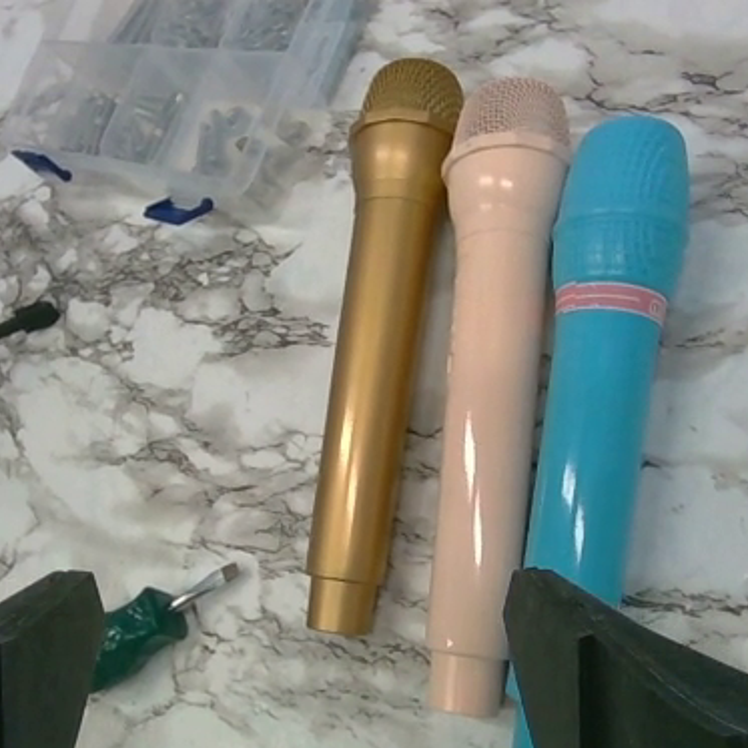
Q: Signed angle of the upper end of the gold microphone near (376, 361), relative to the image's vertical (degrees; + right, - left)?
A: 8
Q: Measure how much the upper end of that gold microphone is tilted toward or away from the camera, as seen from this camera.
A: 17 degrees away
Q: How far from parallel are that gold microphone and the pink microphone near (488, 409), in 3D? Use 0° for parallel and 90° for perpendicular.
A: 2 degrees
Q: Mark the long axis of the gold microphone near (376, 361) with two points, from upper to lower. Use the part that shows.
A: (416, 58) and (339, 633)
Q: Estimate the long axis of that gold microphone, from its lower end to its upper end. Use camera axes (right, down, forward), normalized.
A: [0.13, -0.96, 0.24]
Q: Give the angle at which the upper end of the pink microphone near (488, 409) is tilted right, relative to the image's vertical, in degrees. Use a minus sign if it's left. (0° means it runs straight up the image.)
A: 5
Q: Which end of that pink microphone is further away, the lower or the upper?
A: Upper
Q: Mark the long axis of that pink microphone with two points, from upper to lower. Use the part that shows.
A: (517, 79) and (461, 714)
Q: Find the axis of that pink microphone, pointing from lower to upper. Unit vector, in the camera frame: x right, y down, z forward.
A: [0.10, -0.96, 0.26]
